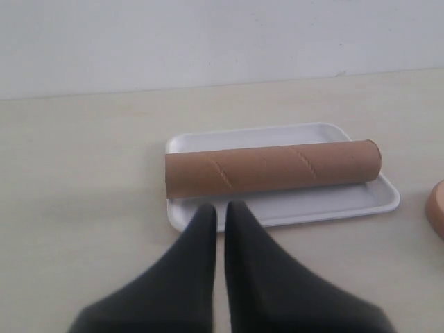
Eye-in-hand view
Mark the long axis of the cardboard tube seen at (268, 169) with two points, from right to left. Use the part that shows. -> (381, 162) and (165, 176)
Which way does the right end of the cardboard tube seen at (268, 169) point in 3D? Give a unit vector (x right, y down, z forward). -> [0.98, -0.06, 0.16]
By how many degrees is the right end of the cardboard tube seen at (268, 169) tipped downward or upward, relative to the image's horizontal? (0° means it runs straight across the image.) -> 4° up
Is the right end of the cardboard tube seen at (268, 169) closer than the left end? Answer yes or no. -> no
